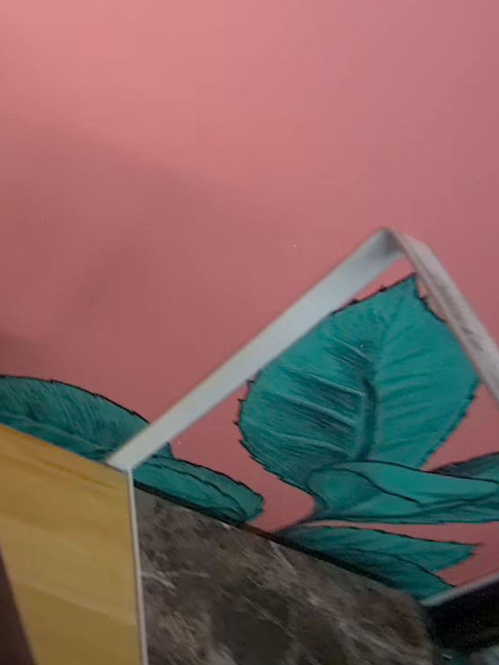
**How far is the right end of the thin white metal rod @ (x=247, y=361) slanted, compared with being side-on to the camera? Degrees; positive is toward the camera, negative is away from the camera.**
34

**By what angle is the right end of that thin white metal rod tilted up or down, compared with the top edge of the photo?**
39° up

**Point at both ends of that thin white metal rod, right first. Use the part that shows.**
(x=398, y=238) and (x=113, y=471)

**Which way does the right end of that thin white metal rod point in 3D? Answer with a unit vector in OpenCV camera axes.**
x=0.64, y=-0.58, z=-0.50

